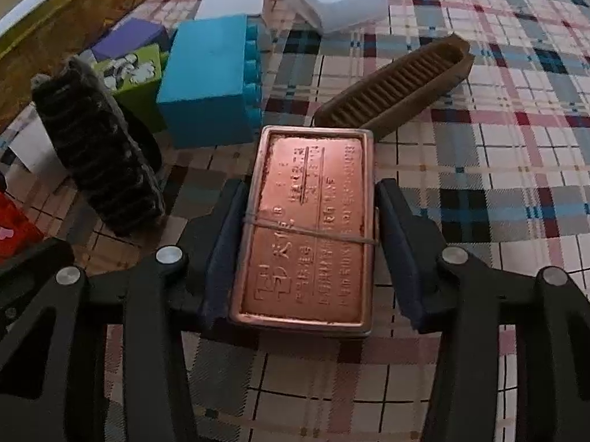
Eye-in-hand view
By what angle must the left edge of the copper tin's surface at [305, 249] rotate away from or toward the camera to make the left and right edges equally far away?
turn it toward the camera by 4°
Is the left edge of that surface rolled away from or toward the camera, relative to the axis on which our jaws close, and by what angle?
away by 4°
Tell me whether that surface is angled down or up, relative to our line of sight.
up
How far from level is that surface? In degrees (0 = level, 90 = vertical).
6°
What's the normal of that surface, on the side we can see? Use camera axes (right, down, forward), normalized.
[-0.09, -0.32, -0.94]
